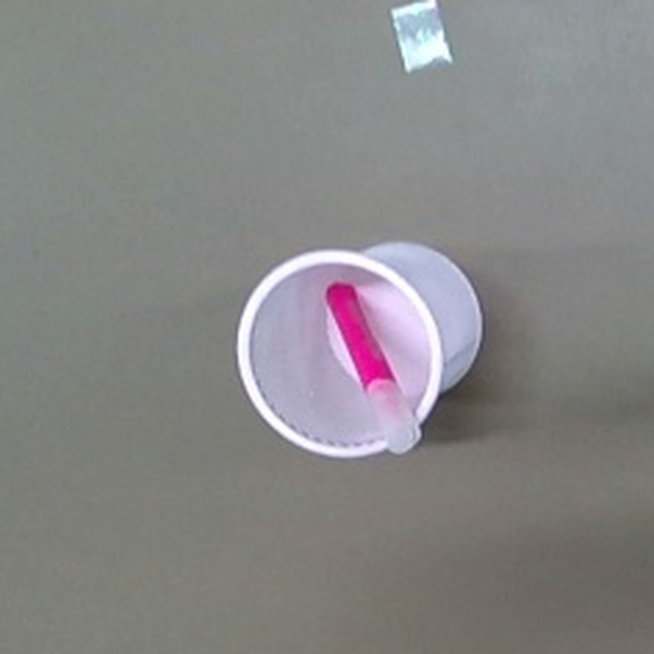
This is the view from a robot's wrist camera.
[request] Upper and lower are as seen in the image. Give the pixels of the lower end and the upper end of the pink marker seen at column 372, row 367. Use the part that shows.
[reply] column 410, row 449 and column 333, row 284
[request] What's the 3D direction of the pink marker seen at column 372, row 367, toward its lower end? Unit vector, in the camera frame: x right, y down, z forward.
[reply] [0.25, 0.60, -0.76]
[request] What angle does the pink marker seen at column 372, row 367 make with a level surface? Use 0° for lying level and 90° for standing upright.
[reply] 46°
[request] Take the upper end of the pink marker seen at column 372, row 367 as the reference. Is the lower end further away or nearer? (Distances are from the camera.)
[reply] nearer
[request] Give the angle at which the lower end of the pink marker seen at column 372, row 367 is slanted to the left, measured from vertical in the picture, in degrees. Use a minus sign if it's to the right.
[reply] -25
